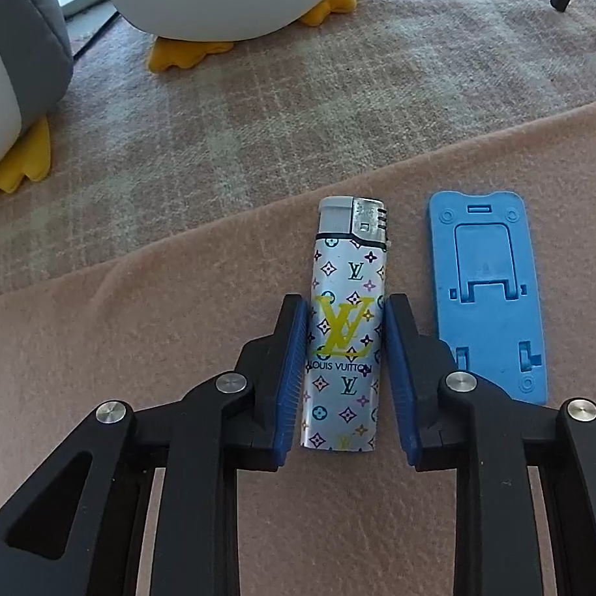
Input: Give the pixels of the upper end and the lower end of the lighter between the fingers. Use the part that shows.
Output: (351,196) and (341,452)
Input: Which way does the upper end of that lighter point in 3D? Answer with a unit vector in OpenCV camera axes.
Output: [0.06, -1.00, 0.07]
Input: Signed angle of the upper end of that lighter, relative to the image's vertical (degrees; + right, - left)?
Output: 2
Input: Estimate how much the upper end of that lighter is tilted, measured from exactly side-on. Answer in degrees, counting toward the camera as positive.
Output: -1
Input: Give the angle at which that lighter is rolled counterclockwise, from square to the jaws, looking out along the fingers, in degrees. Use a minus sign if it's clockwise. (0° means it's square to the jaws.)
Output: -2
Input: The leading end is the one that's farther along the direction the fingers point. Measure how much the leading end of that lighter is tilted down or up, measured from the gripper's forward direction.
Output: 57 degrees up.
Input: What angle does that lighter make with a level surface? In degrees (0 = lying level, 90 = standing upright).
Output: 5 degrees.
